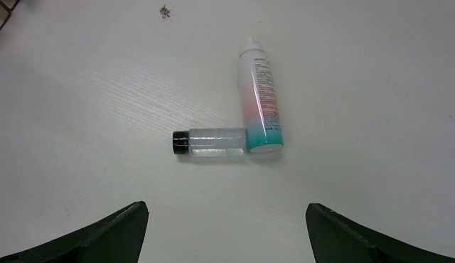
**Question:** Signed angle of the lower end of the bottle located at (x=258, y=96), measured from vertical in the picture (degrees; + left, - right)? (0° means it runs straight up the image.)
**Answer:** -8

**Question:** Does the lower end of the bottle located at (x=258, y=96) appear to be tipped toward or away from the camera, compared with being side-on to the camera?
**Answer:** toward

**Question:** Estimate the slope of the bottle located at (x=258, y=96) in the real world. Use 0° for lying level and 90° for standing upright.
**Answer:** 1 degree

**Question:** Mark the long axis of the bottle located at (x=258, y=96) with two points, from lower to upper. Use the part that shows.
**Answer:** (x=265, y=151) and (x=250, y=37)

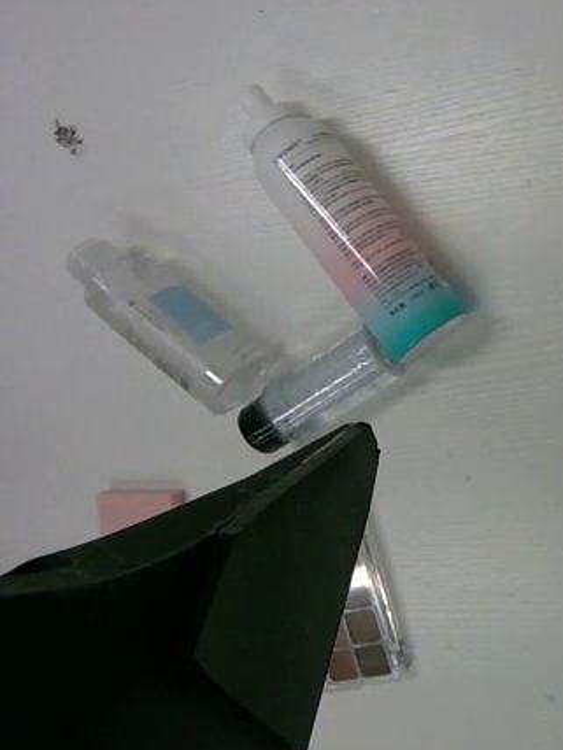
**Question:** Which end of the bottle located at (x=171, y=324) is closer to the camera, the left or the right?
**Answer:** right

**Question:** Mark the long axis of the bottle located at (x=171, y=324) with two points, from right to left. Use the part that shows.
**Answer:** (x=252, y=397) and (x=81, y=243)

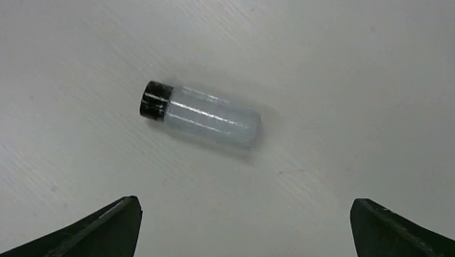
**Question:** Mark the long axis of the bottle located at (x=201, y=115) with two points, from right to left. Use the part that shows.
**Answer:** (x=258, y=134) and (x=142, y=96)

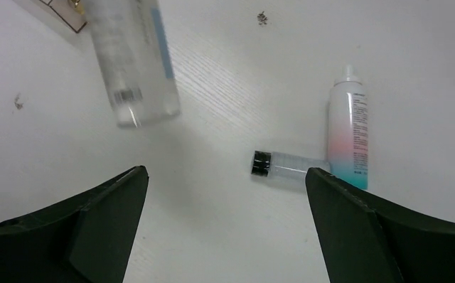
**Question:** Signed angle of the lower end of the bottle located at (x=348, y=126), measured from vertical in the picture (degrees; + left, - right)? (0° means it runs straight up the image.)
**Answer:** -1

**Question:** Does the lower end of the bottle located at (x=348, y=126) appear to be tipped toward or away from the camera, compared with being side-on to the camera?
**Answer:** toward

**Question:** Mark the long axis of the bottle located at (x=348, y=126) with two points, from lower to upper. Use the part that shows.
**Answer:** (x=348, y=188) and (x=346, y=65)

